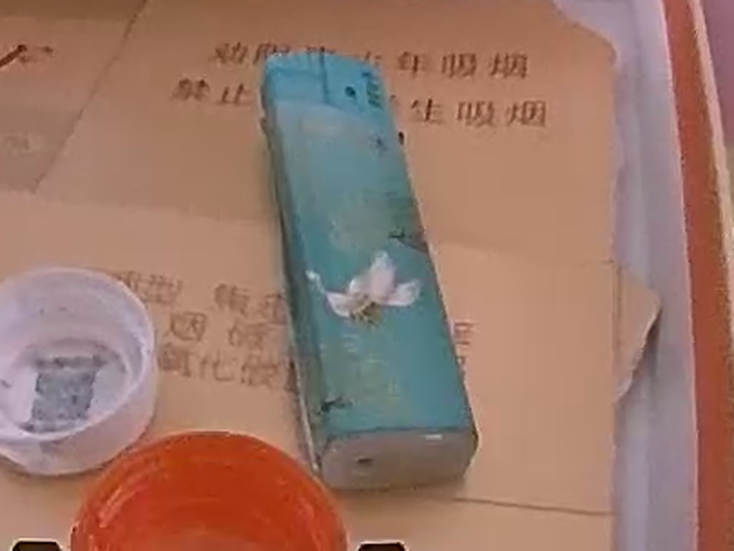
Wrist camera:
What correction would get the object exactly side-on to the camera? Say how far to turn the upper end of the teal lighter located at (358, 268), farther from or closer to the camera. Turn it closer to the camera by 42°
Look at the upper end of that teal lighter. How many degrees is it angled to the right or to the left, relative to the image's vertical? To the left by 9°
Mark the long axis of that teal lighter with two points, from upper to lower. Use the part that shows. (321, 45) and (390, 491)
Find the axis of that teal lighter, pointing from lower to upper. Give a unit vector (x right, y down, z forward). [-0.12, -0.76, 0.63]
